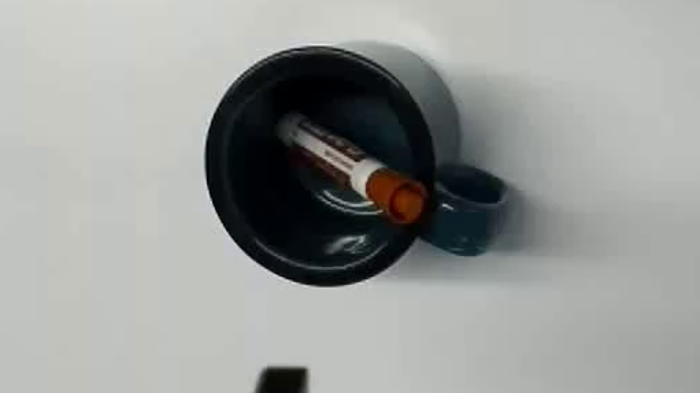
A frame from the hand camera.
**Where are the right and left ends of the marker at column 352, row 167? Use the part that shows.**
column 424, row 211 and column 278, row 121

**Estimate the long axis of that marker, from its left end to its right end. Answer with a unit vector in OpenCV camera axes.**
[0.51, 0.34, -0.79]

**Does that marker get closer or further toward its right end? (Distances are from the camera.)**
closer

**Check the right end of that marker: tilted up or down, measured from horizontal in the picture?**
down

